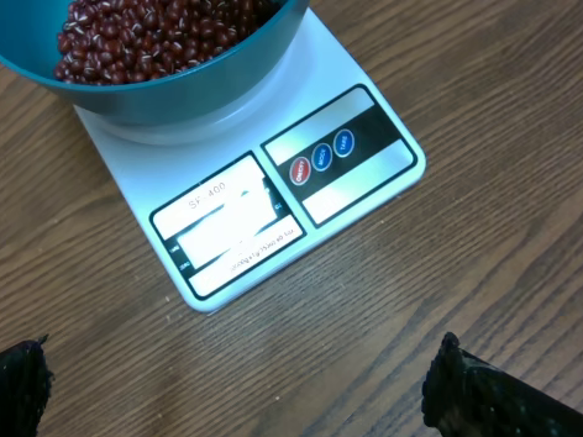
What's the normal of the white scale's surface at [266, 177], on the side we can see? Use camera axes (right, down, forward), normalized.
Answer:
[0.05, -0.18, -0.98]
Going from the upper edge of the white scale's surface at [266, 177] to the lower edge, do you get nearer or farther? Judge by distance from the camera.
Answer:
nearer
